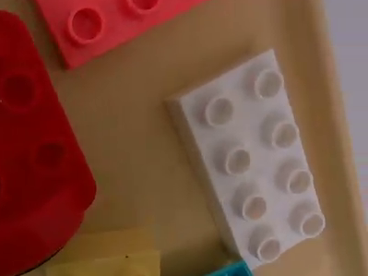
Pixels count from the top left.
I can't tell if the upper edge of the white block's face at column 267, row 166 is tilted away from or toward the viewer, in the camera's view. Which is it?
toward the viewer

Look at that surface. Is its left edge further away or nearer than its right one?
nearer

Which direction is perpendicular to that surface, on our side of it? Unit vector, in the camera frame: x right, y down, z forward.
[0.44, 0.10, -0.89]

